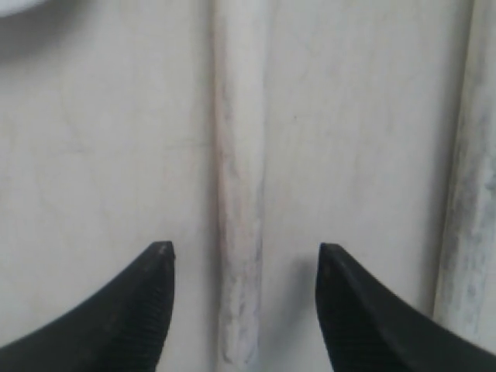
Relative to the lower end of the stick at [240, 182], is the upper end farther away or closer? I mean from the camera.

Closer.

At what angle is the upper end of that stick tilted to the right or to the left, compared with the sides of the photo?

0 degrees.

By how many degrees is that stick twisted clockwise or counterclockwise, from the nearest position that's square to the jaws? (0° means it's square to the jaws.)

0 degrees.

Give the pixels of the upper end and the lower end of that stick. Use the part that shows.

[239, 0] and [240, 371]

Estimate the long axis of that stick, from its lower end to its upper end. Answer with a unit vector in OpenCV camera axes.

(0.00, -0.95, -0.31)

